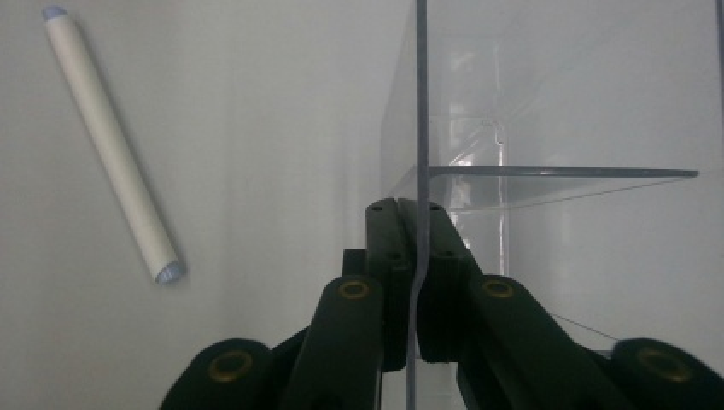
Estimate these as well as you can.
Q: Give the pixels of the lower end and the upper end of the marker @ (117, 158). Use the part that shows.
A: (169, 282) and (51, 6)
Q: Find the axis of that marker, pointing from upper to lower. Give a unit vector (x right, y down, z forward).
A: x=0.42, y=0.91, z=-0.06
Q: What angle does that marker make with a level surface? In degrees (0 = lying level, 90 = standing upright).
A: 0 deg.
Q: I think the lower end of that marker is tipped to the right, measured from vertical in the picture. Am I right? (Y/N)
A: Y
